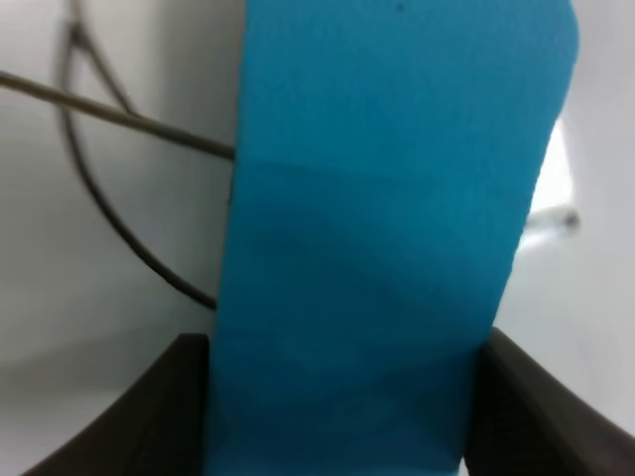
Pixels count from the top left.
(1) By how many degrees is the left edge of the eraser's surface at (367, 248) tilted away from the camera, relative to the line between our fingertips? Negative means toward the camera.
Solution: -4
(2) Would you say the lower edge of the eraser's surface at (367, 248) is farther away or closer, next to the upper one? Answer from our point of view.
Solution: farther away
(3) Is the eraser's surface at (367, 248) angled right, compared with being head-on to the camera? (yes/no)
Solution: yes
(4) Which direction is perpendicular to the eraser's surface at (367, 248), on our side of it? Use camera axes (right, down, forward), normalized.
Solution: [0.08, 0.30, -0.95]
